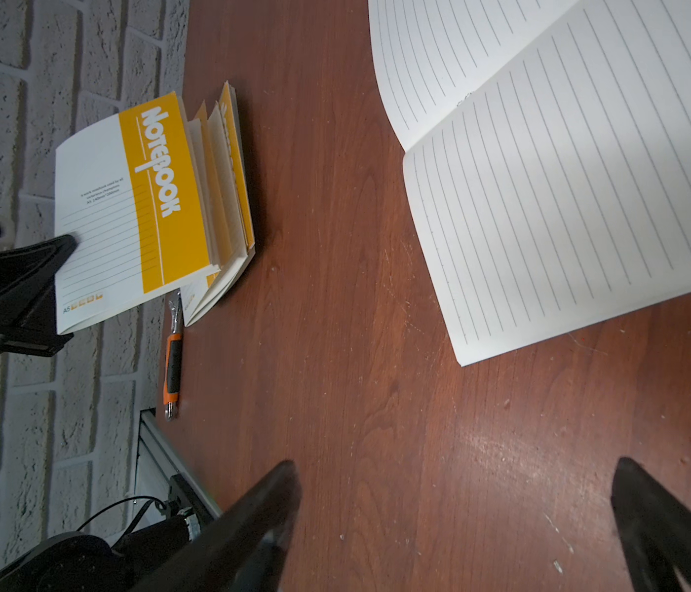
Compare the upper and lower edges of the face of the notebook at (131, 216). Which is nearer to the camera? the lower edge
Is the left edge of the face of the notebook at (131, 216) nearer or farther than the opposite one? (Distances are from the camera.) farther
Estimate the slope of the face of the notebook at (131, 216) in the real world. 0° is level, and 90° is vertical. 37°
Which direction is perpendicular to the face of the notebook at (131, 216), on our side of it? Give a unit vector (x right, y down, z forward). x=-0.32, y=-0.22, z=-0.92
